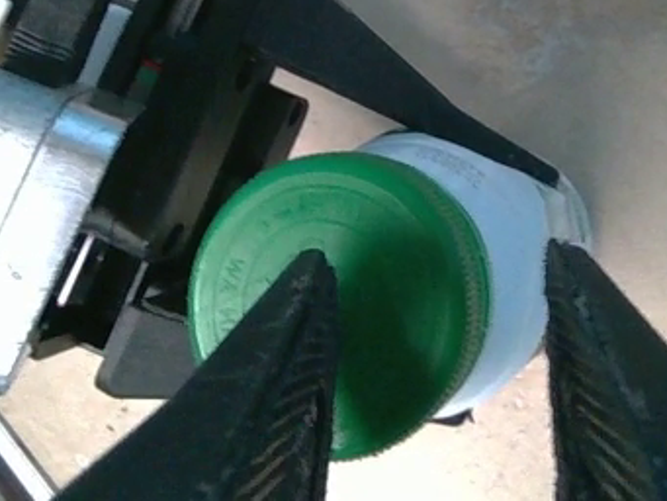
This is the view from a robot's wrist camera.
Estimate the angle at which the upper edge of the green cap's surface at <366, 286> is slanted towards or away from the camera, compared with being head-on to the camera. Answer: towards by 6°
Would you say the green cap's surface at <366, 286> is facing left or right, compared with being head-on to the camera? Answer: left
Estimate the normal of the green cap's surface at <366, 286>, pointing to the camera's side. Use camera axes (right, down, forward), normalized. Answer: [-0.21, 0.06, -0.98]
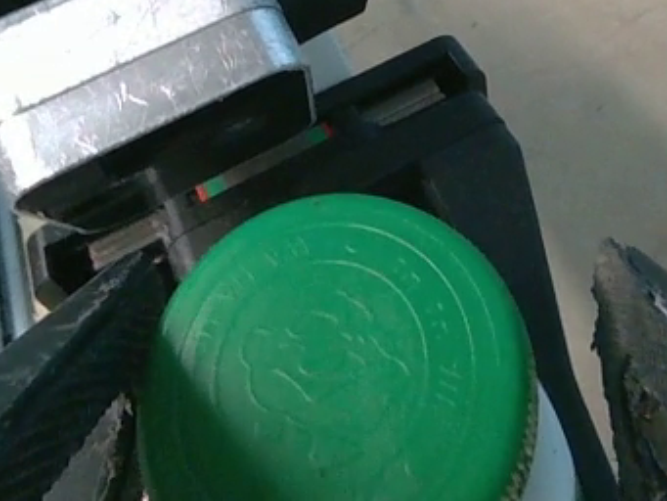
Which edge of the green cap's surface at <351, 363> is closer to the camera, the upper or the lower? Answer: lower
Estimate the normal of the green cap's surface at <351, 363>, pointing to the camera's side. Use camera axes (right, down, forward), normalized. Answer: [-0.14, -0.33, -0.93]
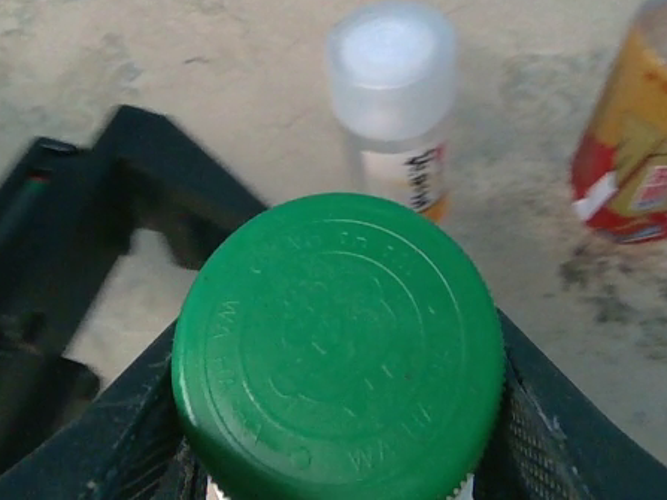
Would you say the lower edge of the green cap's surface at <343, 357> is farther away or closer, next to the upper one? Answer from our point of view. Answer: closer
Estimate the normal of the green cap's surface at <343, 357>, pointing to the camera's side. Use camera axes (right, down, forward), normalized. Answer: [0.02, -0.37, -0.93]
